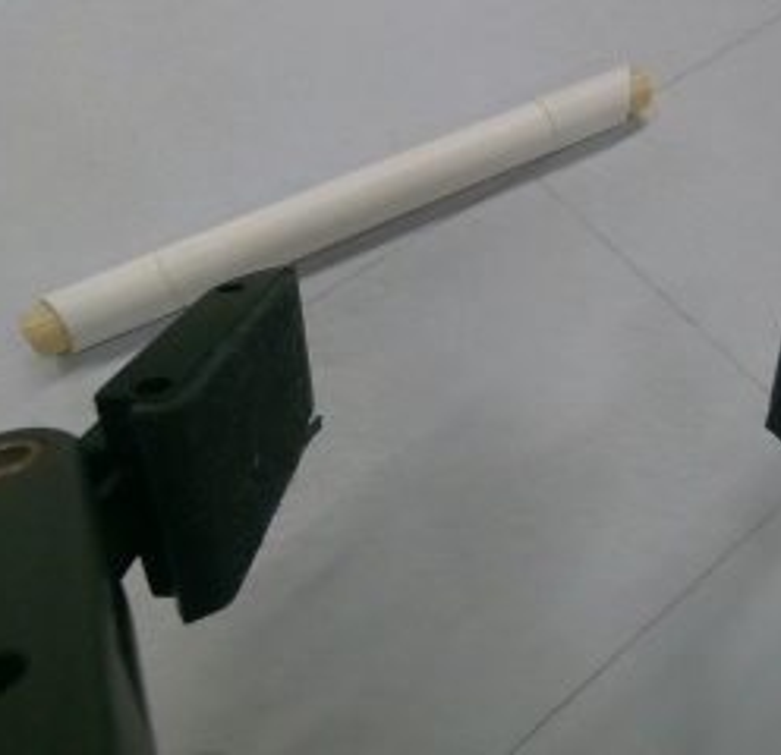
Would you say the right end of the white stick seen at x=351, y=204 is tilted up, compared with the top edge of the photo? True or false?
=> true
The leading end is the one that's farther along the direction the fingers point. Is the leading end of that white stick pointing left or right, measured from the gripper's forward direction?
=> right
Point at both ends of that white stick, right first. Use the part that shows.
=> x=651, y=84 and x=24, y=337
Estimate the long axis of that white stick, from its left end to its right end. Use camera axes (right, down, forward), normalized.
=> x=0.91, y=-0.42, z=0.05
